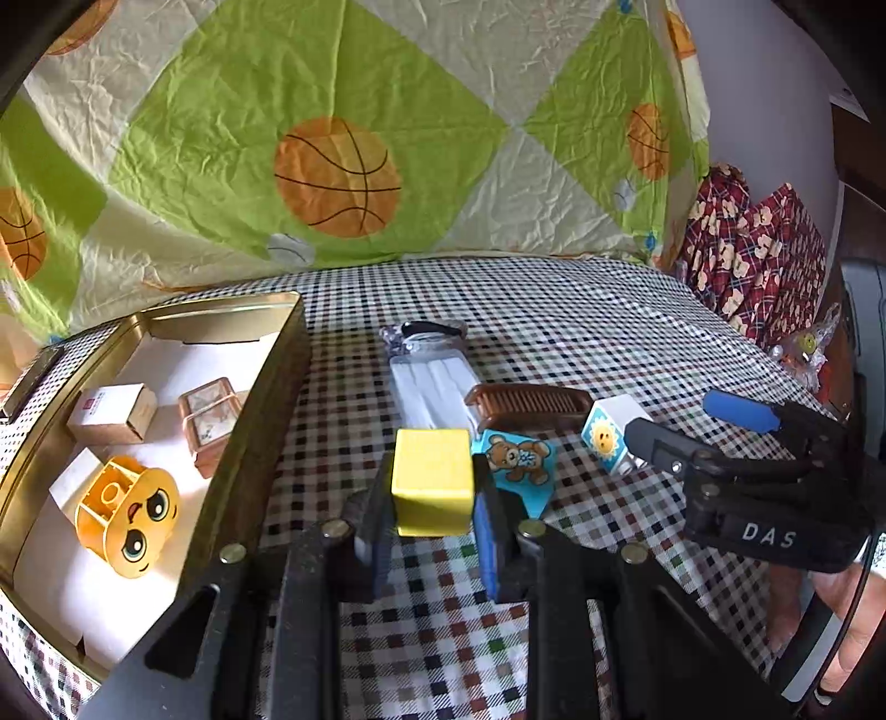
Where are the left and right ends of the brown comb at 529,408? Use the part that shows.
464,405 and 594,409
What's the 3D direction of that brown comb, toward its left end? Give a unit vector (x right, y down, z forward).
[-0.88, -0.10, -0.46]
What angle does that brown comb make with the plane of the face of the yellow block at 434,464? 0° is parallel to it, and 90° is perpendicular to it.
18 deg
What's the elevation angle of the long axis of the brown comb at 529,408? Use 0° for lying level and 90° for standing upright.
17 deg
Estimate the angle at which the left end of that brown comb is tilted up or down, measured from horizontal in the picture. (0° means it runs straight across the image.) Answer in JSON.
{"direction": "up", "degrees": 2}
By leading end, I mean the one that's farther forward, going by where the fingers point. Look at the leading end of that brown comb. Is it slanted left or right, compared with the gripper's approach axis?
right
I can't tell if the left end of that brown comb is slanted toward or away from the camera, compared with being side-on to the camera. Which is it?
toward
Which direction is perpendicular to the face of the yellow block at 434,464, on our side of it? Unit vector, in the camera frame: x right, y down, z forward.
[0.04, -0.82, -0.57]
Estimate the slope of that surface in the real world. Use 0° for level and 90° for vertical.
1 deg
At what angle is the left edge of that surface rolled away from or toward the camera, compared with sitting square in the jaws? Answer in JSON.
{"direction": "toward", "degrees": 1}
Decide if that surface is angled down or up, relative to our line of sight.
up
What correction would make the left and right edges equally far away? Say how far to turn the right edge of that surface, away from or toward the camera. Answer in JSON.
{"turn": "toward", "degrees": 2}
